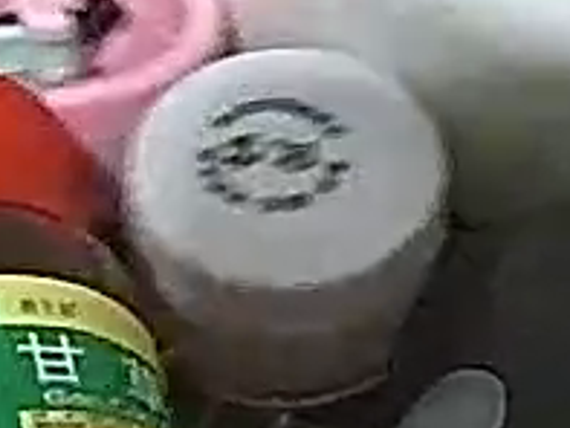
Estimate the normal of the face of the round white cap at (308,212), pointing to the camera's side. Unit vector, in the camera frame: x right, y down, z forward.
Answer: x=-0.09, y=-0.52, z=-0.85
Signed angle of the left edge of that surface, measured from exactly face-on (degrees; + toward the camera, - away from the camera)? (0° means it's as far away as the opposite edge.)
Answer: -5
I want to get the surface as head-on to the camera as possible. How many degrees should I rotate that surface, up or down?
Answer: turn it down by 32°
